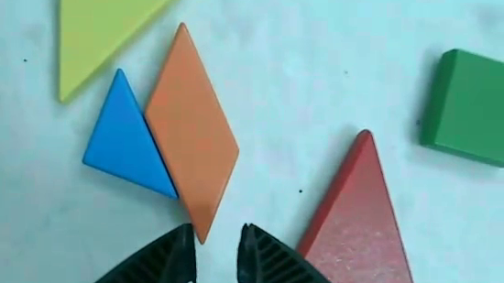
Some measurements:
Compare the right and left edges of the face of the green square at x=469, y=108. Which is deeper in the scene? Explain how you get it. Normal (right, down, forward): x=0.11, y=-0.06, z=-0.99
Result: Right.
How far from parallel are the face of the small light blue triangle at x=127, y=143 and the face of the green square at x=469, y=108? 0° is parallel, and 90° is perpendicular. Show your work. Normal (right, down, forward): x=0.12, y=-0.07, z=-0.99
Other normal: x=0.11, y=-0.06, z=-0.99
Result: 1°.
